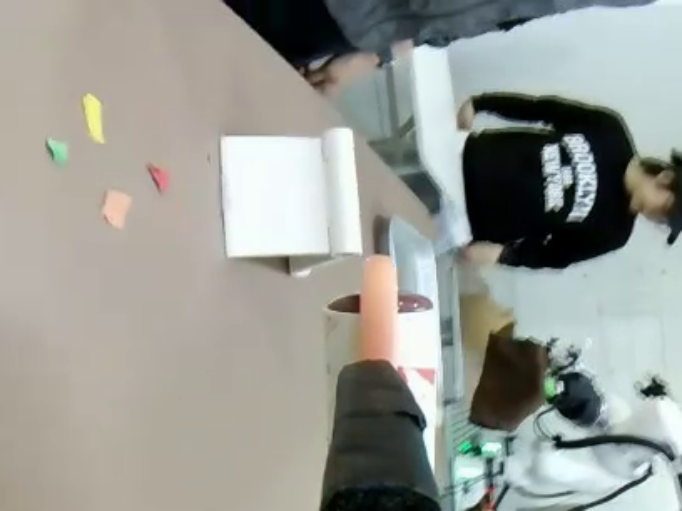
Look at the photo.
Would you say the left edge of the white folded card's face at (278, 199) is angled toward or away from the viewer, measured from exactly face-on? Toward the viewer
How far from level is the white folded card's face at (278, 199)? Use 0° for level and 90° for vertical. 56°
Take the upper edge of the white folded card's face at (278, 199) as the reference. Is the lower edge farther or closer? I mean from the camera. Closer
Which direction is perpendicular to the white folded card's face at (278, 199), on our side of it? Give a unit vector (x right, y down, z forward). x=0.25, y=-0.18, z=-0.95
